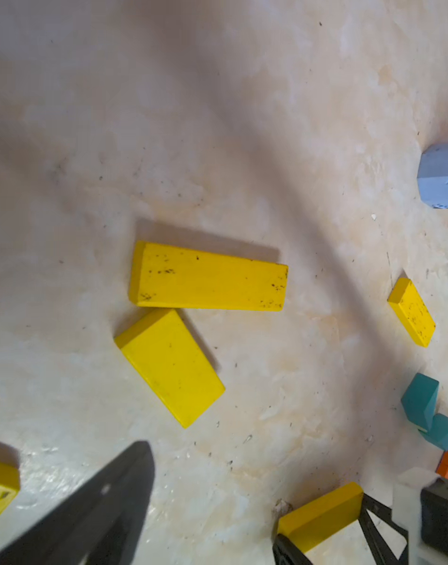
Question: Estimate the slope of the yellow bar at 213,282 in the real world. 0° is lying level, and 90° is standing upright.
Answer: 0°

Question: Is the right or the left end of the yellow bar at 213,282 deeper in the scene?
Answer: right

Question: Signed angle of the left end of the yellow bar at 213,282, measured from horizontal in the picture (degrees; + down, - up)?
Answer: -8

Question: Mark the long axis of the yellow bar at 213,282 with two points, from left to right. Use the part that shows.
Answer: 131,272 and 285,292

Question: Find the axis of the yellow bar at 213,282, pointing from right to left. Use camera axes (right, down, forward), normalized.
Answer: [-0.87, -0.12, -0.48]

